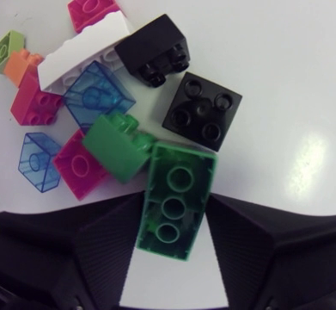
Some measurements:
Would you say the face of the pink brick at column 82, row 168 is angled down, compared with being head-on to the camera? yes
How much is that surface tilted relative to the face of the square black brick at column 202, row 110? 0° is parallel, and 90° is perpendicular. 5°
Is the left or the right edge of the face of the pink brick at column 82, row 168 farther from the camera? left
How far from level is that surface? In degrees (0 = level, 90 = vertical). 3°
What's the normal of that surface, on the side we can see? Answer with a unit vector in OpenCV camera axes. (-0.13, 0.11, -0.99)
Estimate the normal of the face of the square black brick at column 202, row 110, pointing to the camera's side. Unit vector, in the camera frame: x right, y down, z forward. (-0.15, 0.19, -0.97)
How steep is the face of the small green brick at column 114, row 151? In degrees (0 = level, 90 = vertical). 4°
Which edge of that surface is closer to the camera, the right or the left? right
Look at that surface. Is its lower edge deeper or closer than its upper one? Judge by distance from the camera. deeper
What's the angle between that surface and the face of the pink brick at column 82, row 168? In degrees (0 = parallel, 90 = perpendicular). 3°
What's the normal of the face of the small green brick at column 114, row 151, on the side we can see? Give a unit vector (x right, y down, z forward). (-0.10, 0.16, -0.98)
